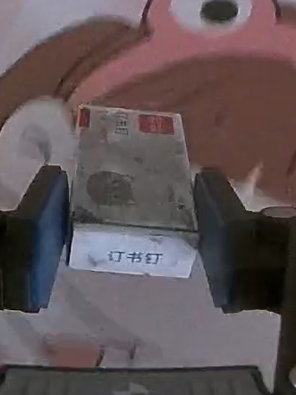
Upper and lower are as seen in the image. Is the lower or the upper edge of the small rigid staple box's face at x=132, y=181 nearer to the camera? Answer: the lower edge
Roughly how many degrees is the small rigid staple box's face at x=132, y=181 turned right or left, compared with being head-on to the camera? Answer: right by 9°
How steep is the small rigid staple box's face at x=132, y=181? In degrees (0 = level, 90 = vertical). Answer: 22°
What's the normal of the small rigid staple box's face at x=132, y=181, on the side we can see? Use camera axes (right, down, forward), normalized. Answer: x=0.11, y=-0.72, z=-0.68
